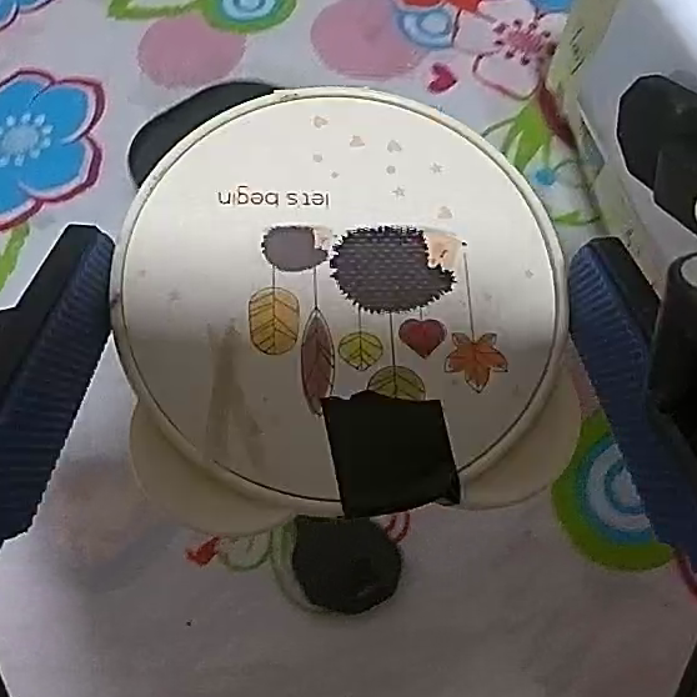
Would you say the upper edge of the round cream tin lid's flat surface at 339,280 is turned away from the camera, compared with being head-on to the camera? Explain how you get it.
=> Normal (right, down, forward): x=0.10, y=-0.26, z=-0.96
Result: Yep.
